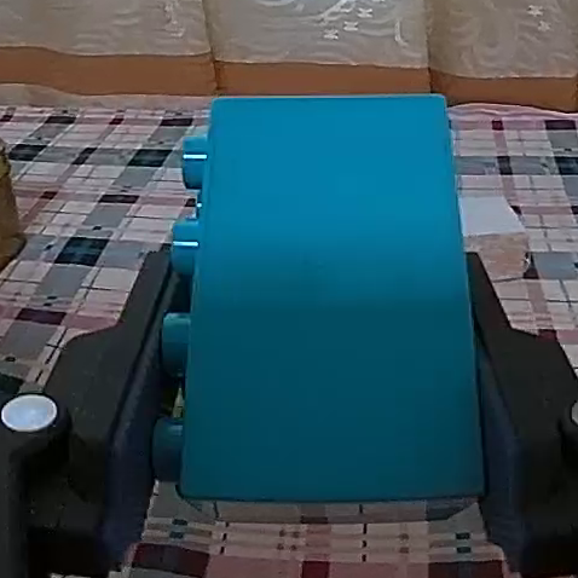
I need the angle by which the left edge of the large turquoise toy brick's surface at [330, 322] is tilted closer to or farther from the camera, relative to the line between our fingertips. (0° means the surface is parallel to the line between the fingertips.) 0°
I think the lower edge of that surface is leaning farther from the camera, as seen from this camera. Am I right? no
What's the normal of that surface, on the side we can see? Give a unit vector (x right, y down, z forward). [-0.02, -0.43, -0.90]
